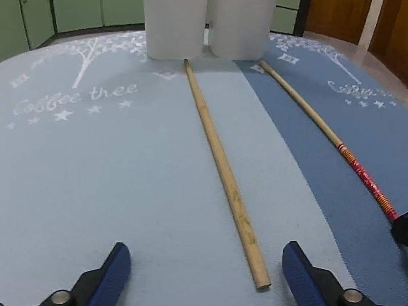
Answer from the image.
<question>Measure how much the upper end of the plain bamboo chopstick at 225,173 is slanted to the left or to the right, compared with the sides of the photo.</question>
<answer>19 deg left</answer>
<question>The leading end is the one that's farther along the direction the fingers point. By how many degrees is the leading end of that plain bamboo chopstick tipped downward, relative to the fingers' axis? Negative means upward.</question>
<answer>-35</answer>
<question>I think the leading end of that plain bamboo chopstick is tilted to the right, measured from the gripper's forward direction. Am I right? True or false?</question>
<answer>False</answer>
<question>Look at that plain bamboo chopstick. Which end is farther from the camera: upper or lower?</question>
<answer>Upper</answer>
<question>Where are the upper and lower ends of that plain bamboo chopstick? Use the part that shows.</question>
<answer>184,60 and 264,288</answer>
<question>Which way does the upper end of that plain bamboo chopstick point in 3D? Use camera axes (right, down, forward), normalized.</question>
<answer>[-0.21, -0.70, 0.69]</answer>
